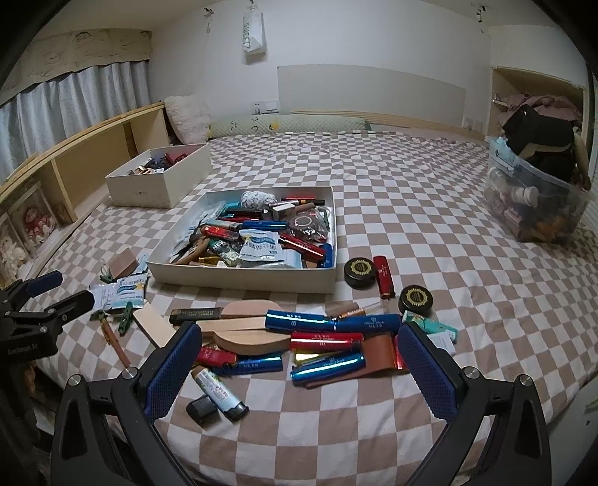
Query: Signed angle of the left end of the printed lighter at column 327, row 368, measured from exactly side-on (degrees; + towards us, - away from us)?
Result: 7
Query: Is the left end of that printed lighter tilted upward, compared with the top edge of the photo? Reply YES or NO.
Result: NO
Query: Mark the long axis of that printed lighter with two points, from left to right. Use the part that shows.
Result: column 290, row 376 and column 364, row 357
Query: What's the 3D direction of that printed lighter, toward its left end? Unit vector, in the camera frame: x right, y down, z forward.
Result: [-0.98, 0.19, -0.11]
